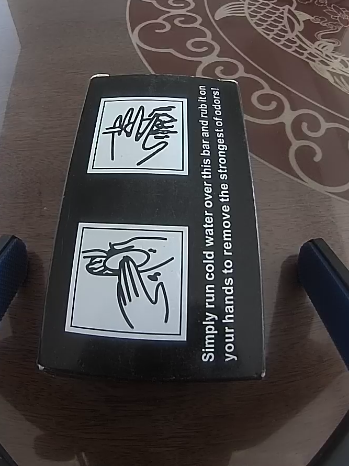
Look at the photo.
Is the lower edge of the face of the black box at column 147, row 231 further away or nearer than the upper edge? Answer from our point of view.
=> nearer
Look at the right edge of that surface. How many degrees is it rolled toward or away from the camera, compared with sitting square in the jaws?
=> 1° toward the camera
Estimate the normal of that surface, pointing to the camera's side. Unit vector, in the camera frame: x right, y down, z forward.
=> x=0.03, y=-0.32, z=-0.95
